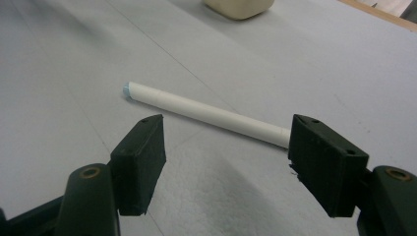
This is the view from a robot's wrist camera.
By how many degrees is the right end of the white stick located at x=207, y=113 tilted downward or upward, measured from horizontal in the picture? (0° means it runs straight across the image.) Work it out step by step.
Ends: right x=290, y=138; left x=123, y=88
Result: downward by 17 degrees
